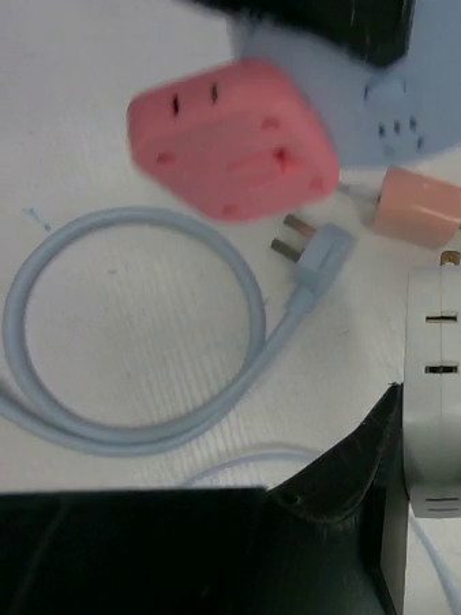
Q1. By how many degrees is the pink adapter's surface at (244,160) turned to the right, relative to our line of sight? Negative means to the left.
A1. 9

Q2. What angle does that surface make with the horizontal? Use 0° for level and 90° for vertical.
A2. 72 deg

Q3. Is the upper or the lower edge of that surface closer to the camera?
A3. the upper edge

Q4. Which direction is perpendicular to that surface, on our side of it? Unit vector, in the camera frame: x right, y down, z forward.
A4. [0.12, 0.91, -0.41]

